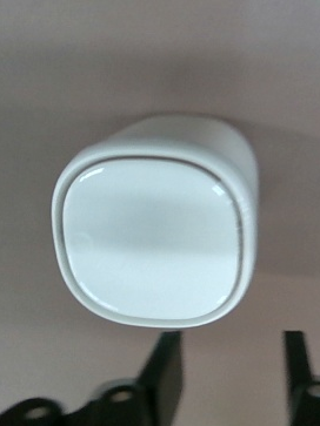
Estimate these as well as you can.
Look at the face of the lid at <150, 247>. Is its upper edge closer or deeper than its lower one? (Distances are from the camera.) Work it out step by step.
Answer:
Normal (right, down, forward): [-0.25, 0.40, -0.88]
Result: closer
